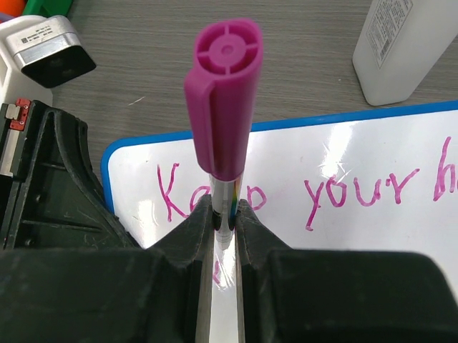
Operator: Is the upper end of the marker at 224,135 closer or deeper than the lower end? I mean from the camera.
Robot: Closer
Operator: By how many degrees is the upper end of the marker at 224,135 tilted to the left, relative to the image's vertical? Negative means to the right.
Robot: 0
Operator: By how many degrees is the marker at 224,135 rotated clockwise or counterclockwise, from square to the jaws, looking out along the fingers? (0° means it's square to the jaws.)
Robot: Clockwise by 1°
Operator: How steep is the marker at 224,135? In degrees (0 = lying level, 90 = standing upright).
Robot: 77°
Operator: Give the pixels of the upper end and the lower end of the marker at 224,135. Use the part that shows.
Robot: 224,17 and 223,242
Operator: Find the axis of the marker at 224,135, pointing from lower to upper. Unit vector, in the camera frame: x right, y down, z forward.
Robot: [0.02, -0.49, -0.87]
